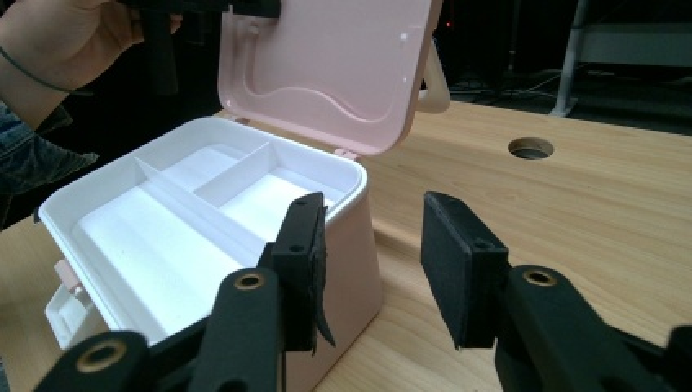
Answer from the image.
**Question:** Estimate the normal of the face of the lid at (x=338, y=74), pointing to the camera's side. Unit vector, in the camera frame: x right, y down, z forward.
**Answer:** x=-0.63, y=0.13, z=-0.77

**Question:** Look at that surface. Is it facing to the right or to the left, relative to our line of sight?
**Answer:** Left

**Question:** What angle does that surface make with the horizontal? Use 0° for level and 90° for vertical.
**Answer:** 61°

